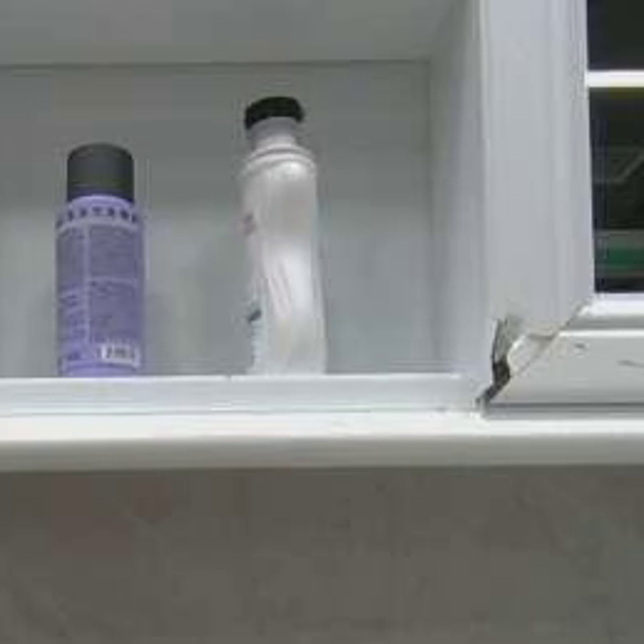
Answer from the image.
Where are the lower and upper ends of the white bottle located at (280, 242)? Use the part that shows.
(289, 374) and (271, 97)
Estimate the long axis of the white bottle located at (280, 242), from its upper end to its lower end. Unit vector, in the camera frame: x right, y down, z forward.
[0.08, 0.94, -0.33]
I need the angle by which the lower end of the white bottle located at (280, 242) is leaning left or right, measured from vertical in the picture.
4° right
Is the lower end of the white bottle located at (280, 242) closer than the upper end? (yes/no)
Yes
